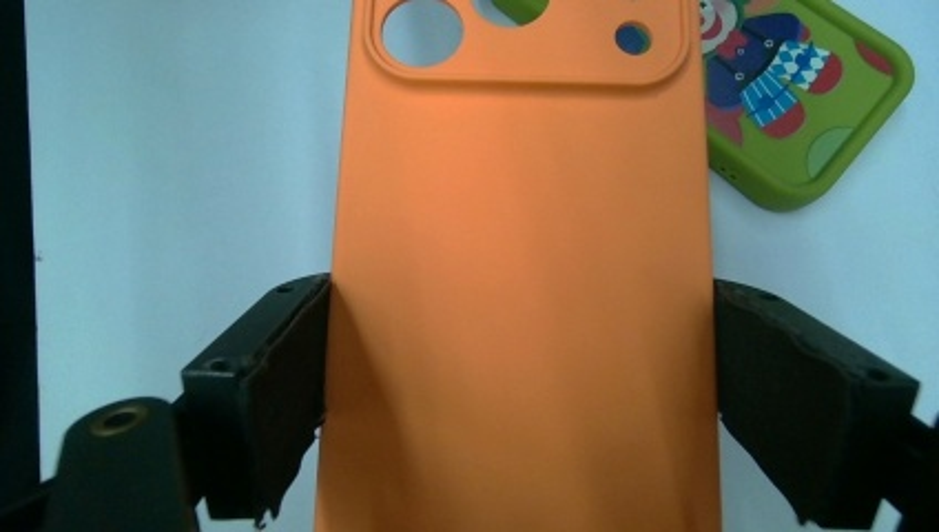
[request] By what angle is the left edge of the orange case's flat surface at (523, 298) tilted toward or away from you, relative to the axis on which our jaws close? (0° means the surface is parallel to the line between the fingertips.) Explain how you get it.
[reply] Normal (right, down, forward): [-0.02, -0.14, -0.99]
Line between the fingertips: [1.00, 0.01, 0.01]
Result: 1 deg away.
